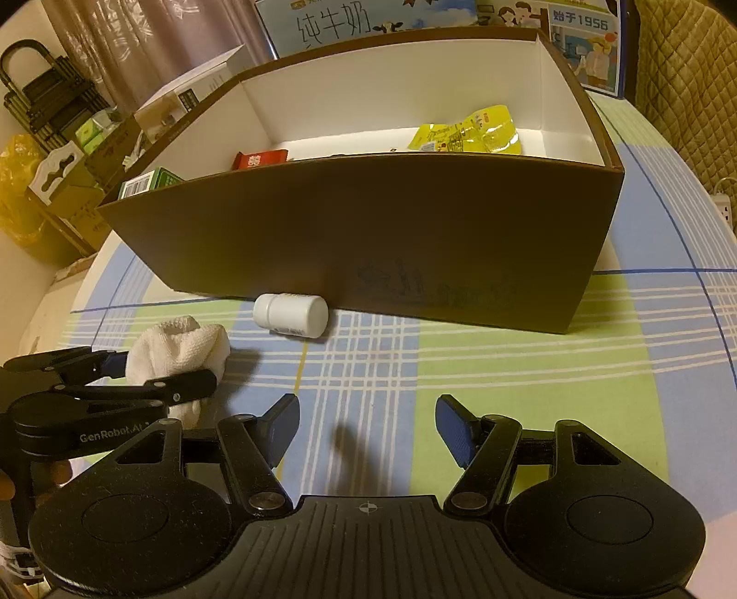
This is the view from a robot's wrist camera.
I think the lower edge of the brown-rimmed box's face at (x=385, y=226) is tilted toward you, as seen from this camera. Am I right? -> no
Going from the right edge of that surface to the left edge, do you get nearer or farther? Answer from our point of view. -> farther
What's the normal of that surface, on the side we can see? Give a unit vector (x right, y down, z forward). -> [-0.27, 0.82, -0.50]
